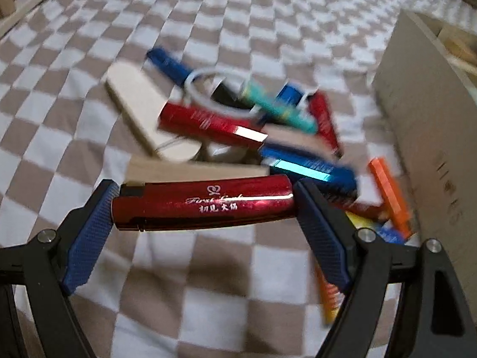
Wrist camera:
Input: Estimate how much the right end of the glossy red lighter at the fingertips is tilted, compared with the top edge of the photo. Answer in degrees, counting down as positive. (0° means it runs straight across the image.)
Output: -6
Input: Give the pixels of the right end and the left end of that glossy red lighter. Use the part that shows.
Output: <293, 192> and <111, 212>
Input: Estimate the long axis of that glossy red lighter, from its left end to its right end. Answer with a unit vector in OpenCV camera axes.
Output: (0.98, -0.12, 0.18)
